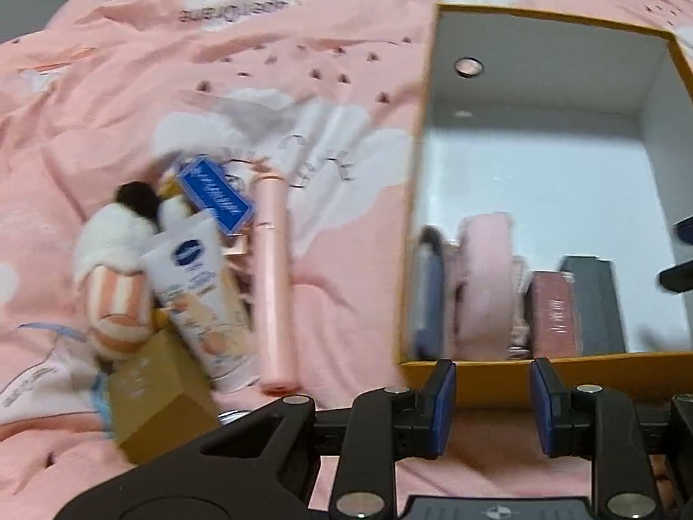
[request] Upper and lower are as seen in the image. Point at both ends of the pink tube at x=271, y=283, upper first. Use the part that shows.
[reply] x=270, y=171 and x=281, y=394
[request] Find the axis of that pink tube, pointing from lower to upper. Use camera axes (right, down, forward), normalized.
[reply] (-0.10, -0.90, 0.43)
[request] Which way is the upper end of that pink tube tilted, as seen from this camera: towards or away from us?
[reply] Away.
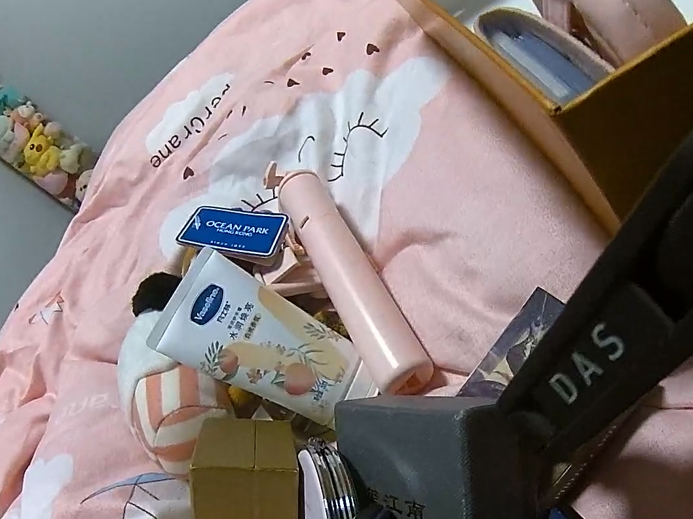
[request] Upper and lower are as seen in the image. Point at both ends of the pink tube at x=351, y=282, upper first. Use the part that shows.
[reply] x=292, y=170 and x=413, y=393
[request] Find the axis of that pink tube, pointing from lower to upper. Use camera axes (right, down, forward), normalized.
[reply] (-0.37, -0.65, 0.66)
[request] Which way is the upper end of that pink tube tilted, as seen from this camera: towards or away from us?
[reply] Away.
